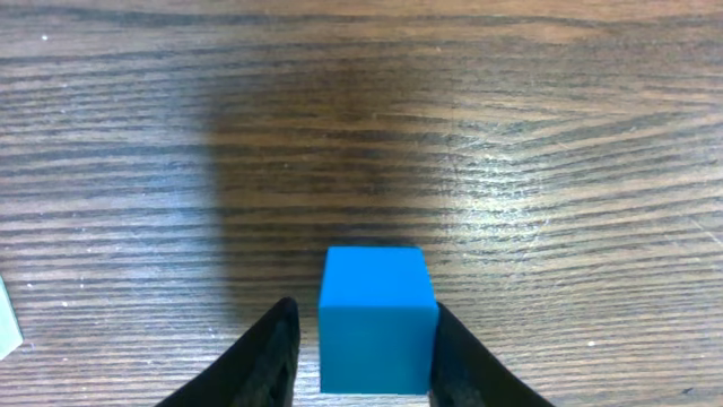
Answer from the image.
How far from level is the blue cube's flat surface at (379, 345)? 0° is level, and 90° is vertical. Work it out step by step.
Normal (right, down, forward): x=-0.01, y=0.26, z=-0.97
Up: x=0.00, y=0.34, z=-0.94
Result: 5 degrees

